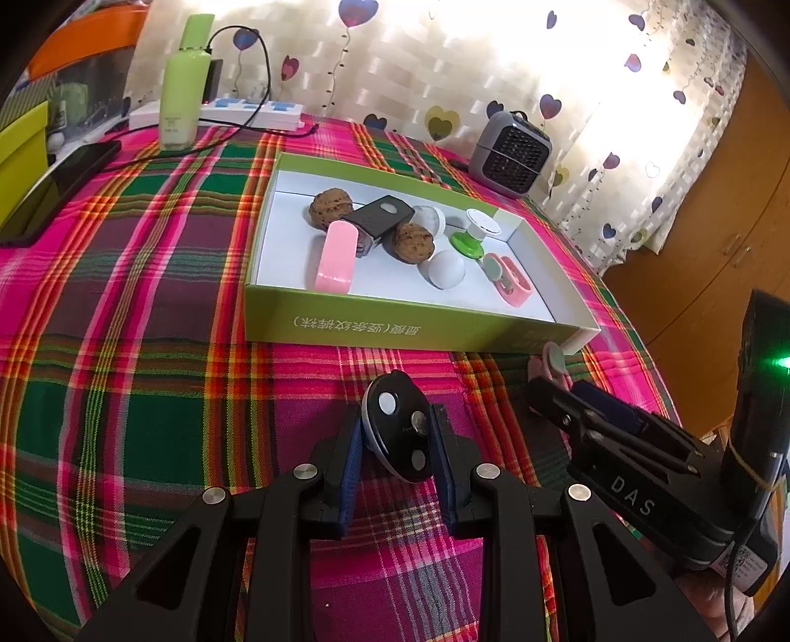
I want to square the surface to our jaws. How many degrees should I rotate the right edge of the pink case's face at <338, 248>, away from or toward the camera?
turn it toward the camera by 23°
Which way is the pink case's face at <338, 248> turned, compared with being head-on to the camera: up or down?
up
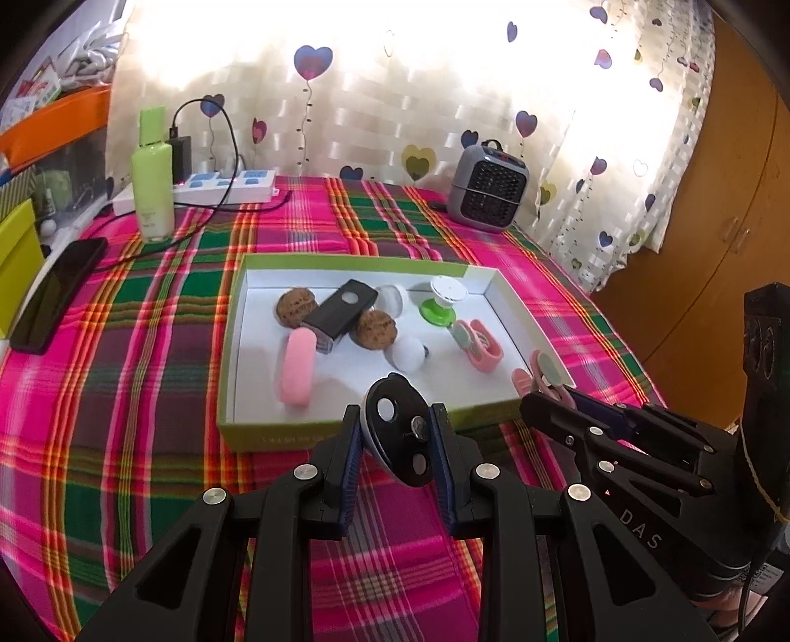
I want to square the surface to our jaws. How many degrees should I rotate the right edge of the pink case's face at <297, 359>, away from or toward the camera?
turn it toward the camera by 15°
